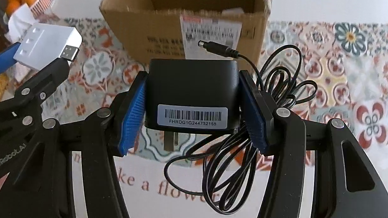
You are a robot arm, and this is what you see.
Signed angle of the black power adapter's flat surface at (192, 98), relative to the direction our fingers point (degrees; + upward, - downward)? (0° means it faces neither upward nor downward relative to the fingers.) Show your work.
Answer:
Normal (right, down, forward): [-0.08, 0.07, -0.99]
Fingers: [-0.01, -0.64, 0.77]
Result: 36
